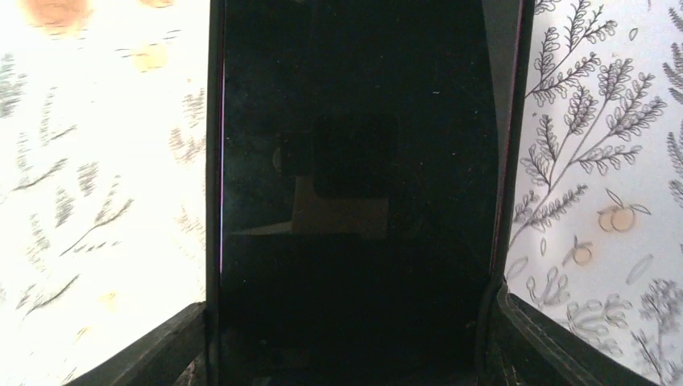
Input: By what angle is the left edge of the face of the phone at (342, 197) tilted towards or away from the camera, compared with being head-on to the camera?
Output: Towards by 2 deg
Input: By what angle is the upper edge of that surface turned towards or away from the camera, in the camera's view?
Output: Towards by 7 deg
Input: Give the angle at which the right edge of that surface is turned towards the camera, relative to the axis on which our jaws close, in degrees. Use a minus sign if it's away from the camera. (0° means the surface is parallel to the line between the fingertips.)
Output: -4
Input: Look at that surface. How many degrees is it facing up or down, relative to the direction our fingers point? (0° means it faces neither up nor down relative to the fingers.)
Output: Up by 18 deg
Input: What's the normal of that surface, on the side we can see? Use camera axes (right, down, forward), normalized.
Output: x=0.04, y=0.11, z=-0.99
